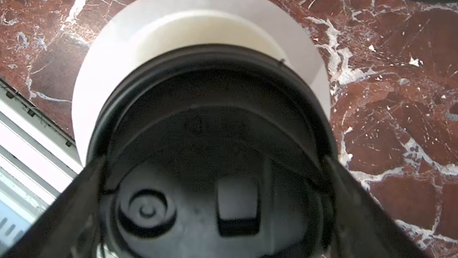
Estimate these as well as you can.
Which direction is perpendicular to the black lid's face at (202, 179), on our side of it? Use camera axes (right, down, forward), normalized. x=0.08, y=0.55, z=-0.83
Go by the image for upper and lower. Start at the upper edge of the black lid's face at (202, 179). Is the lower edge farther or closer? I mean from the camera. farther
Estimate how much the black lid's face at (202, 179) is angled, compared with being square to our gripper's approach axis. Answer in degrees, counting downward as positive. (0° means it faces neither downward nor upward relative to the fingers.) -15
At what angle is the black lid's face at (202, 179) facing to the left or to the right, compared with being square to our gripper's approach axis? 2° to the right
